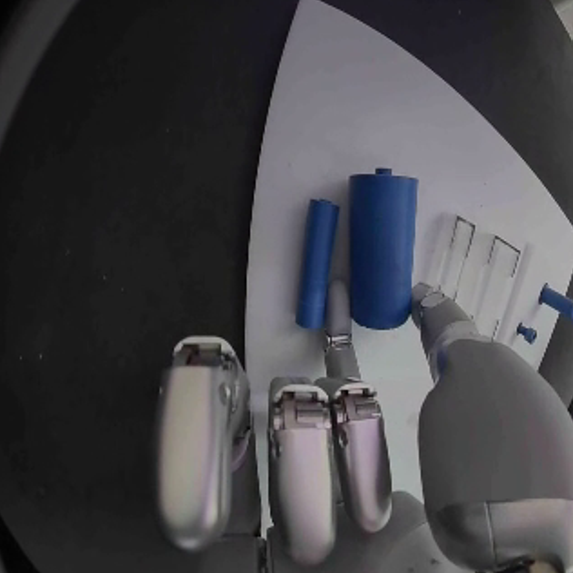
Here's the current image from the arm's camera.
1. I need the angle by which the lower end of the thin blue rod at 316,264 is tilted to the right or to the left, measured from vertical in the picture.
7 deg left
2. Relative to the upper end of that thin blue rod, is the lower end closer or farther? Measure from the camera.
farther
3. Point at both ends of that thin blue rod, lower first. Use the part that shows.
309,329 and 325,199
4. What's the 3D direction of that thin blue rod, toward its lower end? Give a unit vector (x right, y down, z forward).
x=-0.09, y=0.96, z=0.27
